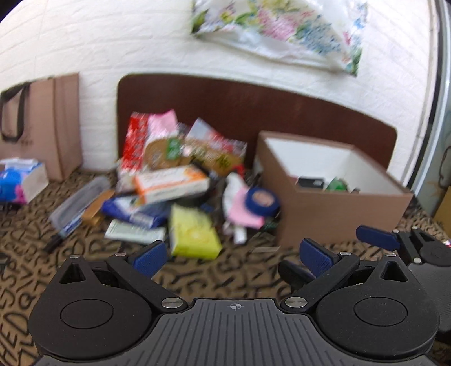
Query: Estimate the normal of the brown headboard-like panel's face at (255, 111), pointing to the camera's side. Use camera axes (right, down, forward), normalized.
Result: x=0.08, y=0.41, z=-0.91
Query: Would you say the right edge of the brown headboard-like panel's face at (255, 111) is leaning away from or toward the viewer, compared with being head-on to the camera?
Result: Away.
